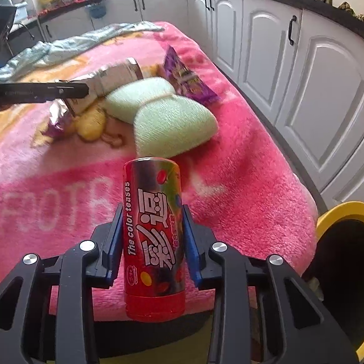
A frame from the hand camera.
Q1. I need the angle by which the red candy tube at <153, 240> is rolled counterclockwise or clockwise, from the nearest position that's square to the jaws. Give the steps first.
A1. Ends: upper <150, 157>; lower <156, 322>
Axis, lower to upper (right, down, forward): [-0.07, -0.98, 0.18]
Fingers: [-0.14, -0.35, 0.93]
Result: 3° counterclockwise.

